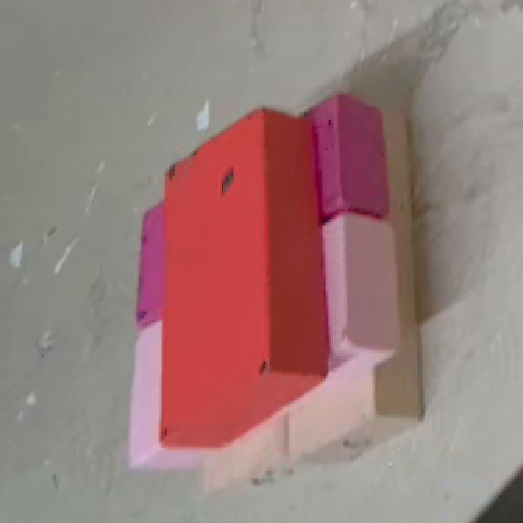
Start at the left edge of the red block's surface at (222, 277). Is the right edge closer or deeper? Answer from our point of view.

closer

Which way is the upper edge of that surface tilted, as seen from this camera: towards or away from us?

away

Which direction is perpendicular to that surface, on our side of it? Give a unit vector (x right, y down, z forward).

(-0.77, -0.22, -0.60)

